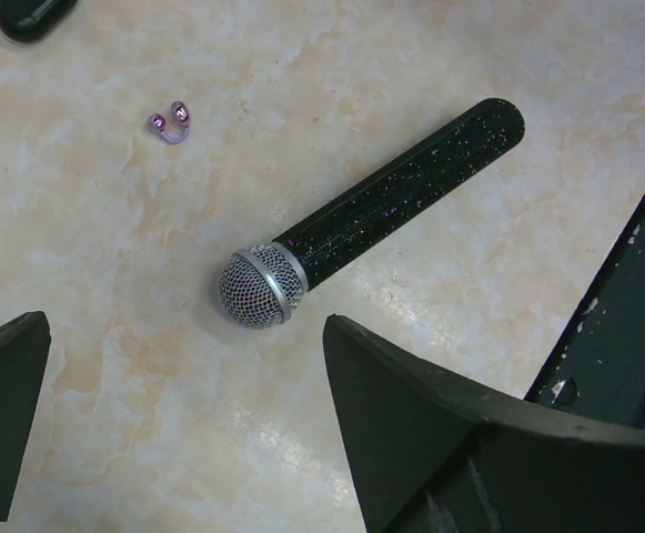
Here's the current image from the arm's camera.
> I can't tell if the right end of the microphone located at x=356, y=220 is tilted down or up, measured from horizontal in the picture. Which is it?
up
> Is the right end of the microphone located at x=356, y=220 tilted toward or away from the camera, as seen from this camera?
away
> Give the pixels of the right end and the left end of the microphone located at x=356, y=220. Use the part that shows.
x=515, y=107 and x=227, y=312
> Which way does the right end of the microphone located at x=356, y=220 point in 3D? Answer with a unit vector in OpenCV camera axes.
[0.72, -0.54, 0.44]
